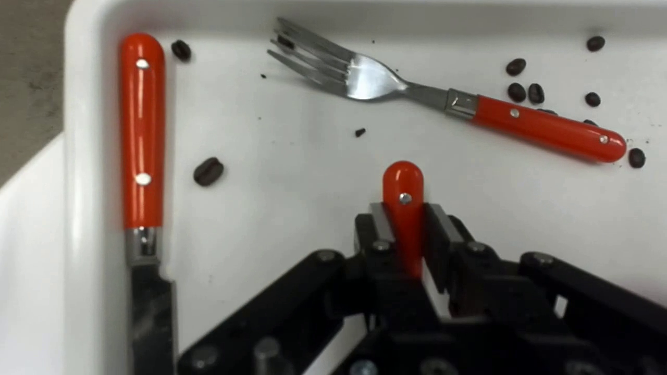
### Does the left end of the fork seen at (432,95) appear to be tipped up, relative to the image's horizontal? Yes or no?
yes

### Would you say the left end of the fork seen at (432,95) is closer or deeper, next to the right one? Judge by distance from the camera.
closer

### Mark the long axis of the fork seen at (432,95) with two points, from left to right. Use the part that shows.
(268,46) and (624,153)

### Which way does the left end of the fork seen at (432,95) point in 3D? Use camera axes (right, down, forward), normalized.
x=-0.96, y=-0.27, z=-0.07

